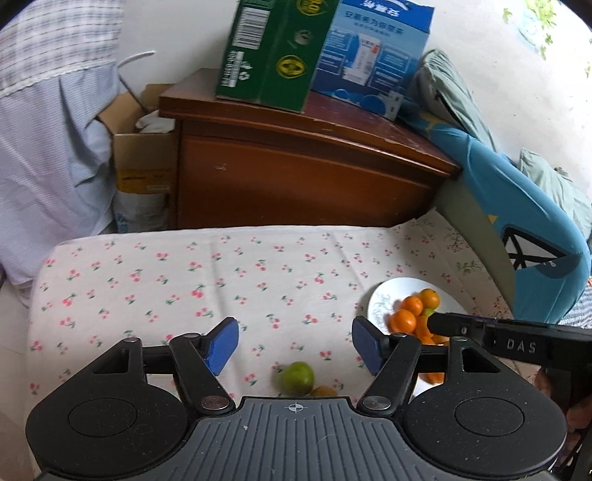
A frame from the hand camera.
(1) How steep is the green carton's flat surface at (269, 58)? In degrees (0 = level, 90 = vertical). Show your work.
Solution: Normal (right, down, forward): [0.09, 0.64, -0.76]
Up: [0.29, -0.72, -0.64]
Result: 87 degrees
